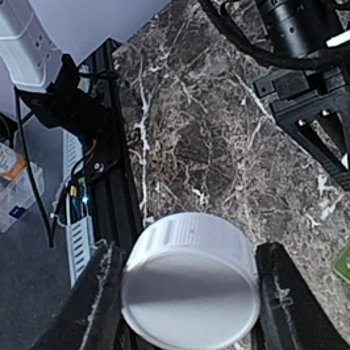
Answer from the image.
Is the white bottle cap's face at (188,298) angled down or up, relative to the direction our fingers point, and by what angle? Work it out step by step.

Normal (right, down, forward): [-0.15, 0.48, -0.87]
Fingers: [0.03, -0.68, 0.73]
Result: up by 14°

